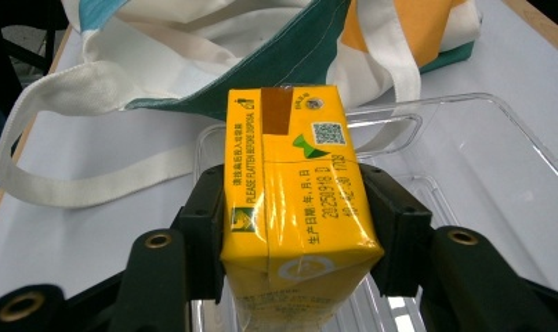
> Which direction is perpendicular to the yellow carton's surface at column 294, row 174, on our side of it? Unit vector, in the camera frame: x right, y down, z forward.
x=0.03, y=-0.58, z=-0.81
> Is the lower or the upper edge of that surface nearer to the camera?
the lower edge
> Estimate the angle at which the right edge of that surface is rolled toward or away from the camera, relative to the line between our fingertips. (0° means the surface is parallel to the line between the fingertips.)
toward the camera by 1°
